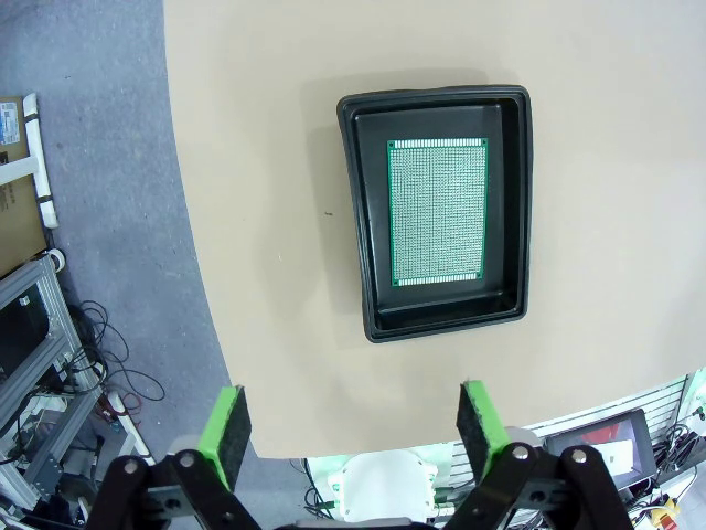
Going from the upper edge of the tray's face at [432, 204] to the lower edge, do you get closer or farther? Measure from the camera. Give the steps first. Normal (right, down, forward): x=0.05, y=0.39, z=-0.92
Result: Farther.
